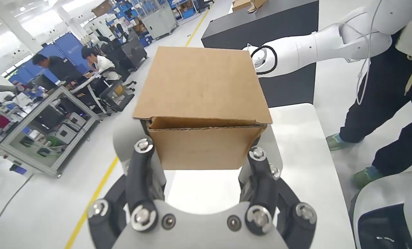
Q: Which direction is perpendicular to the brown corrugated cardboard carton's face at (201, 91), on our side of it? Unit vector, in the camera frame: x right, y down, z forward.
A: (0.05, -0.54, -0.84)
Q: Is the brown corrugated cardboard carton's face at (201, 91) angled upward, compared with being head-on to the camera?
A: yes
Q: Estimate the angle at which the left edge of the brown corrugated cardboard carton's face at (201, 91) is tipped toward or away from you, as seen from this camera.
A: 2° toward
